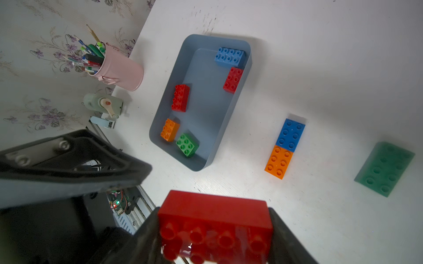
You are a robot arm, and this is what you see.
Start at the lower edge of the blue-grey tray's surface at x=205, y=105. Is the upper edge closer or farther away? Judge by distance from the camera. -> Farther away.
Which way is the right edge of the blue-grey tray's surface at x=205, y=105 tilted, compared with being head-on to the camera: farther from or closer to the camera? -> Closer.
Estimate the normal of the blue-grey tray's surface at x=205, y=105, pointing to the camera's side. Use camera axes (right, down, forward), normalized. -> (-0.45, -0.15, -0.88)
